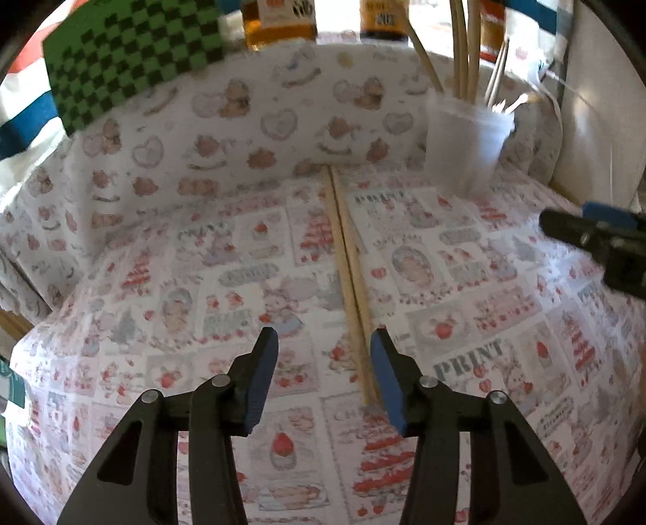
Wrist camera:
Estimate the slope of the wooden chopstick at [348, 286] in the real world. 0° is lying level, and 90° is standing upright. 0°
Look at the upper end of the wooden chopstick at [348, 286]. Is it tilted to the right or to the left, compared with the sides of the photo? left
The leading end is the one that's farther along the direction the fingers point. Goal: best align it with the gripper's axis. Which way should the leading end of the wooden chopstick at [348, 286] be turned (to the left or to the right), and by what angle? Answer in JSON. {"turn": "right", "degrees": 6}
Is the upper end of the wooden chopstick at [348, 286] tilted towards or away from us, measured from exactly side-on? away
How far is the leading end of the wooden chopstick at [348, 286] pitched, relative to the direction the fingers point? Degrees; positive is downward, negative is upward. -35
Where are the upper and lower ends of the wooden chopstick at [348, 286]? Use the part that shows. [325, 168] and [368, 404]
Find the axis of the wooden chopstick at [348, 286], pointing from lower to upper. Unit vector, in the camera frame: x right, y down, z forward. [-0.09, -0.75, 0.66]
